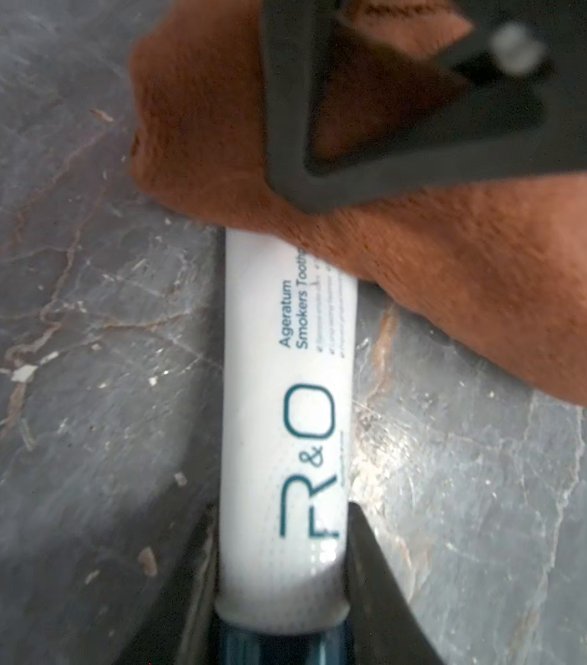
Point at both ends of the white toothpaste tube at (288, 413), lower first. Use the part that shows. (269, 635) and (303, 233)
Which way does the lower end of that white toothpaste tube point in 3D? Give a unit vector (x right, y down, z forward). (-0.08, 0.92, -0.39)
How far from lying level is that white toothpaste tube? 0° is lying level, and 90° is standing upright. 8 degrees.
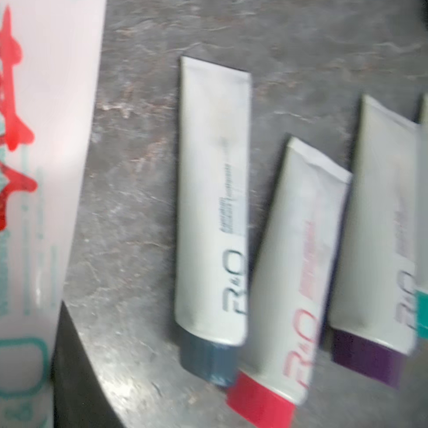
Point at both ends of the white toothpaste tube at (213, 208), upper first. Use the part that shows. (219, 51) and (207, 381)
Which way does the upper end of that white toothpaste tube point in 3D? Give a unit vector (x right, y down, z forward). (0.08, -0.98, 0.17)
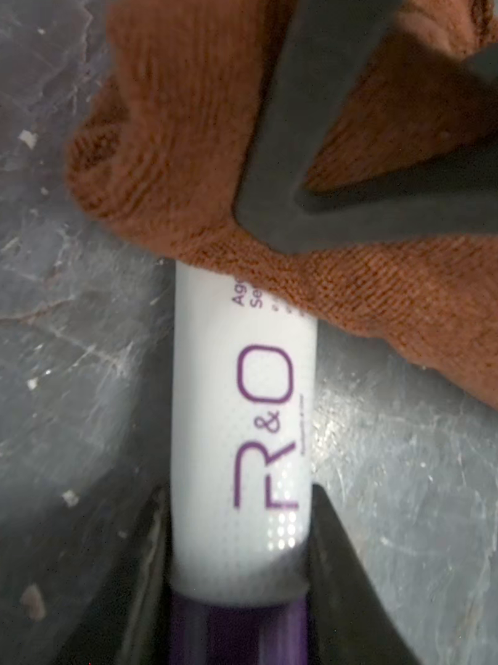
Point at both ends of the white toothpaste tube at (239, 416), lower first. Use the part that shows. (245, 607) and (234, 261)
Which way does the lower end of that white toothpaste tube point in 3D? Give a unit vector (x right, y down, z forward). (0.04, 0.95, -0.29)
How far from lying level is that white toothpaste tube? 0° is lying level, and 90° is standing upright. 8 degrees.
